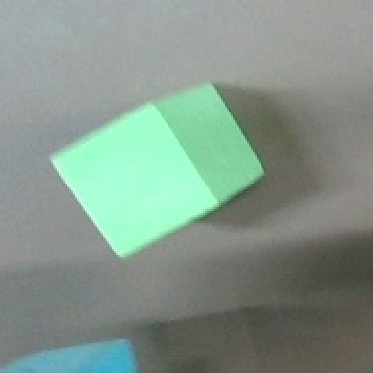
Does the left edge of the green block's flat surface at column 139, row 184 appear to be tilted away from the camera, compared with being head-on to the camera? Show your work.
Normal (right, down, forward): [-0.42, 0.25, -0.87]
Result: yes
